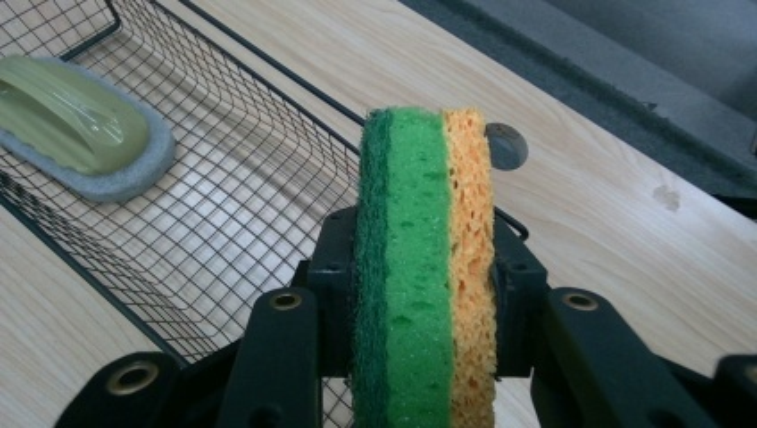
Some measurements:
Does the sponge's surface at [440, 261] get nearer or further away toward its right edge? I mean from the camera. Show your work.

Normal (right, down, forward): (0.14, -0.25, -0.96)
Result: Further away.

